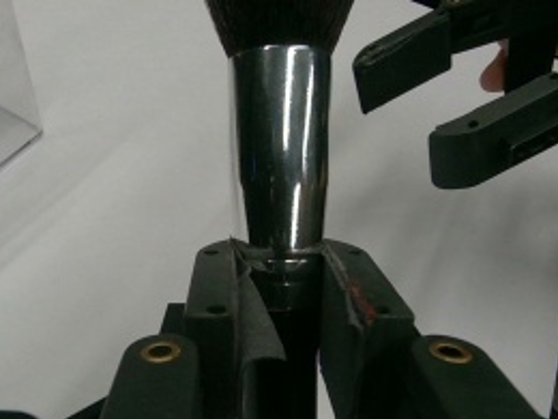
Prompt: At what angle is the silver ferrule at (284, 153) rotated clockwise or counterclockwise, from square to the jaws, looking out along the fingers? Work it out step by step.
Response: Ends: upper (282, 45); lower (286, 252)
Axis, lower to upper (right, down, forward): (-0.02, -1.00, -0.02)
Fingers: (-0.10, -0.20, 0.97)
Result: 2 degrees CCW

